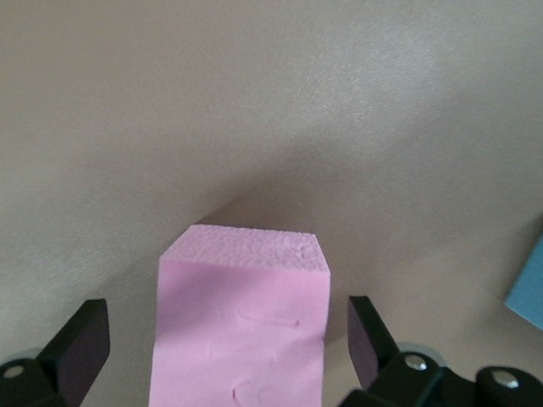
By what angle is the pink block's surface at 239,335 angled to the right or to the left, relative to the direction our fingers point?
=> 3 degrees to the left
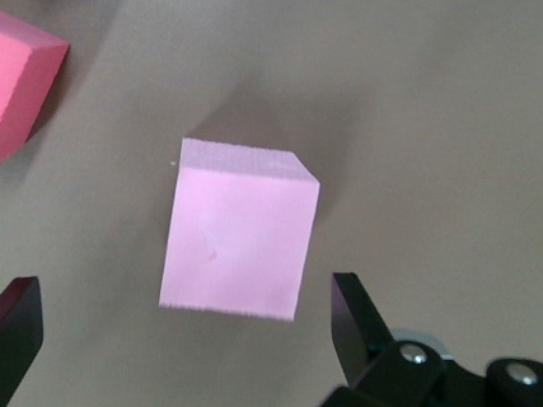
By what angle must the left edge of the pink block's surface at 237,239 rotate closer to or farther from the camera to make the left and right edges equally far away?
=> turn it 4 degrees farther from the camera
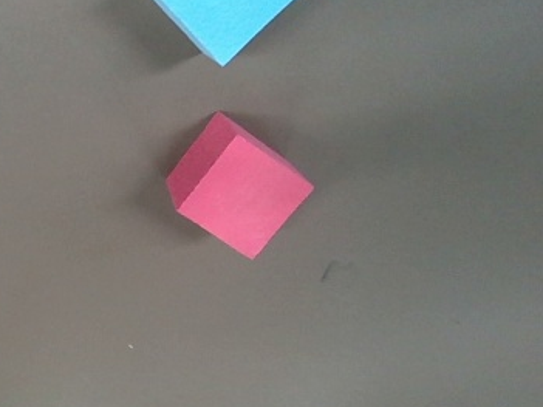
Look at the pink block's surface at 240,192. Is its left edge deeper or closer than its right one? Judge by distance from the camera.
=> closer
